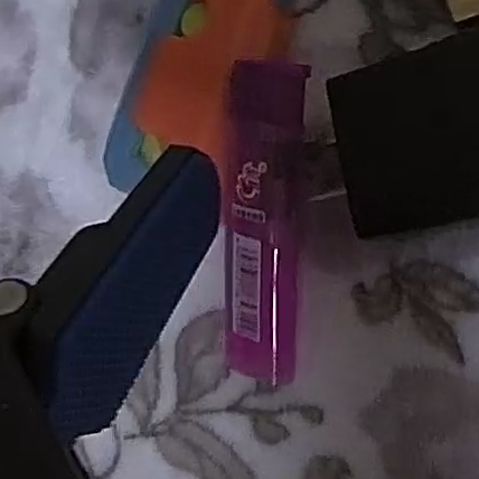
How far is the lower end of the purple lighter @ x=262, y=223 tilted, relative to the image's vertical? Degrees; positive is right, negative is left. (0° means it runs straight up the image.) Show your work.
Ends: lower x=264, y=387; upper x=270, y=57
Result: -1
